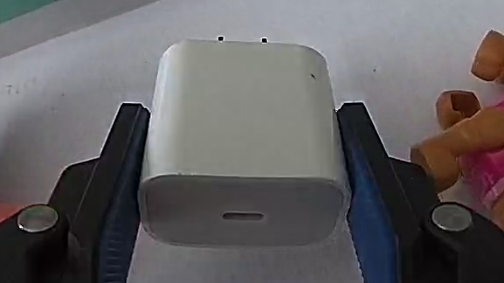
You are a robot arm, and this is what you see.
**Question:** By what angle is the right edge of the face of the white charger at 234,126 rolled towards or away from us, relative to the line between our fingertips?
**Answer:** away by 2°

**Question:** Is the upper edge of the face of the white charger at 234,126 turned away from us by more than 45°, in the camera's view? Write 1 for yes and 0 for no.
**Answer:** 0

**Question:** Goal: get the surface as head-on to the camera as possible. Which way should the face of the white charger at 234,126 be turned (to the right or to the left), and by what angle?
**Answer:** turn it left by 2°

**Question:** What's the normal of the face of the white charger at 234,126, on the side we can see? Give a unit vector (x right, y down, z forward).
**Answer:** [0.05, -0.57, -0.82]

